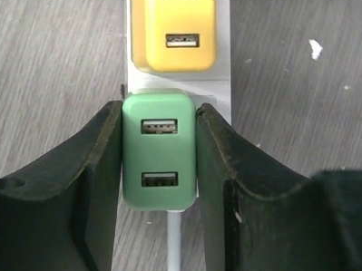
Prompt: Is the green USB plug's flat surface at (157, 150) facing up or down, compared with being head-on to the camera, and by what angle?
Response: 10 degrees down

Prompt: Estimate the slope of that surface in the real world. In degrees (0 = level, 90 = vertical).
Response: 6 degrees

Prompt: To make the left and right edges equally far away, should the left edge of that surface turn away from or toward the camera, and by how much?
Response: Turn it 3 degrees away from the camera

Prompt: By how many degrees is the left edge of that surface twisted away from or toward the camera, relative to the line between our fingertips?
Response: 4 degrees toward the camera

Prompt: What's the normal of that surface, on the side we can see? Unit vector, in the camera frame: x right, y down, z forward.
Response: [0.11, 0.13, -0.99]

